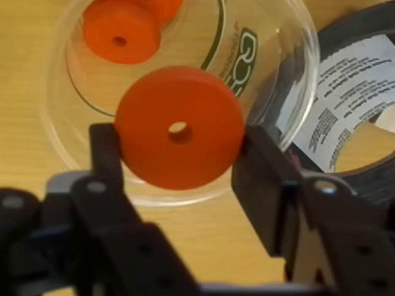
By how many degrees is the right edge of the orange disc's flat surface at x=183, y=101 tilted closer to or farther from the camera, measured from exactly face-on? Farther by 10 deg.
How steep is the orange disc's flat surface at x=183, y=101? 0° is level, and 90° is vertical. 9 deg.
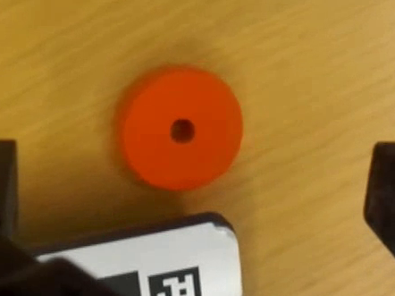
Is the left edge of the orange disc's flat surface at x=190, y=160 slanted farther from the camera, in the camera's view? No.
